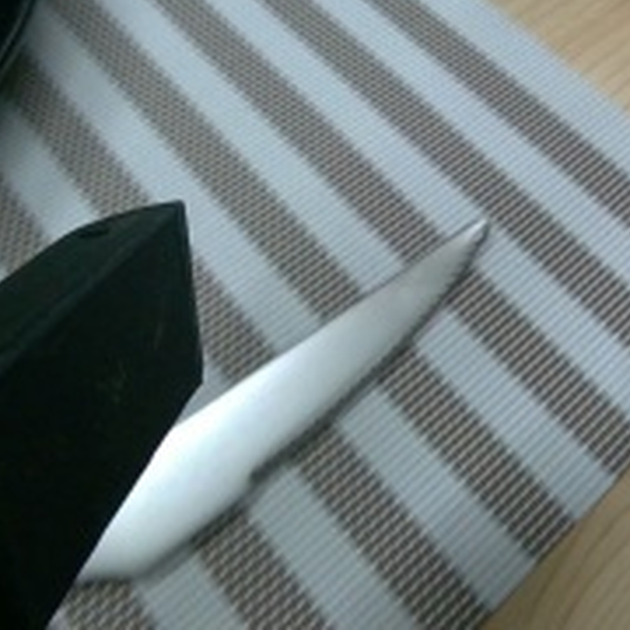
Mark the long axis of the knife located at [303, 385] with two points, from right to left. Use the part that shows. [489, 228] and [76, 576]
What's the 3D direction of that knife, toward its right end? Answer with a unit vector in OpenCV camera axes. (0.77, -0.62, 0.17)
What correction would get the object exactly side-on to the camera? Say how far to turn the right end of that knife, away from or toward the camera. turn it toward the camera by 6°
